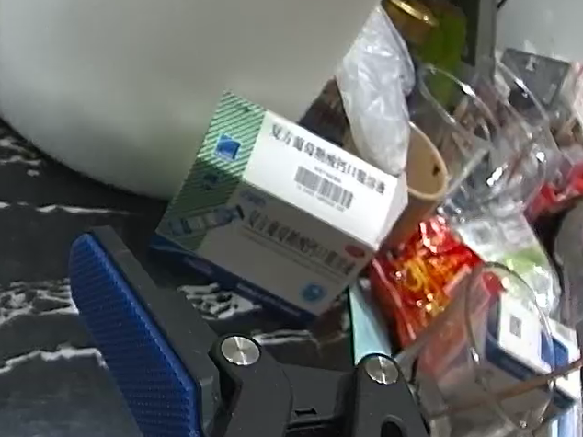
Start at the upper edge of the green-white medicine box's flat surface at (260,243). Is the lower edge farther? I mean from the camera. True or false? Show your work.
Normal (right, down, forward): x=-0.07, y=0.64, z=-0.76
Result: True.
